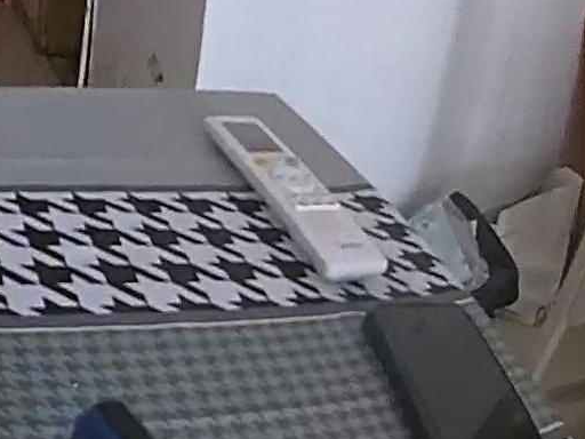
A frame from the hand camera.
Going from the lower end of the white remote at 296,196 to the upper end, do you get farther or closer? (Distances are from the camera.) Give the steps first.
Ends: upper 216,109; lower 370,288
Axis, lower to upper (right, down, forward): (-0.48, -0.53, 0.70)
Result: farther
